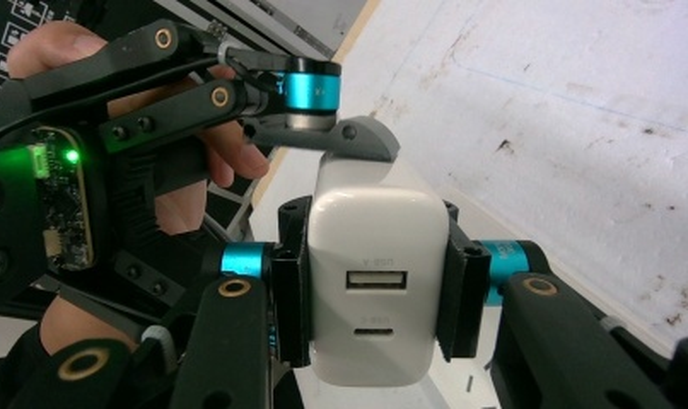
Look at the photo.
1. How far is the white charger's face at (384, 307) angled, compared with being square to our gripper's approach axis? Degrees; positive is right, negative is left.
-1
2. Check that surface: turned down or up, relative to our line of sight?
down
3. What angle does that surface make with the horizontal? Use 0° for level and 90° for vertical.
66°
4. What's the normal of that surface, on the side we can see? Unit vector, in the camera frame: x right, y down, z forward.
(0.04, 0.29, -0.96)
